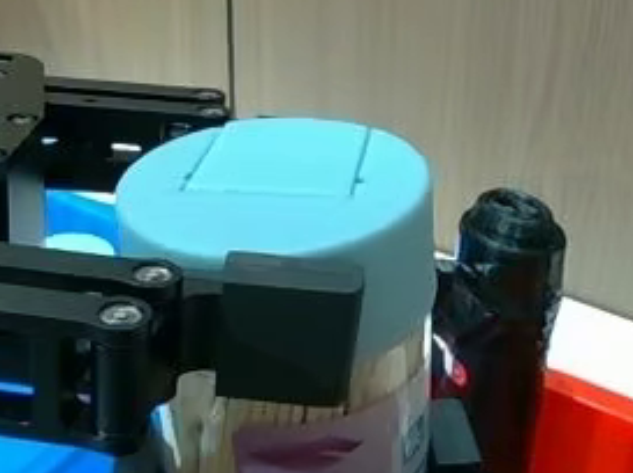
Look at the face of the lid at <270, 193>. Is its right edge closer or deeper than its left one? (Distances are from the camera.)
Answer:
Closer.
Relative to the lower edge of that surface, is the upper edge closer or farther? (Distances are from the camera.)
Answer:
Farther.
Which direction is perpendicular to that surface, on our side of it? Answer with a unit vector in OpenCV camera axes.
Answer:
(-0.07, -0.86, -0.51)
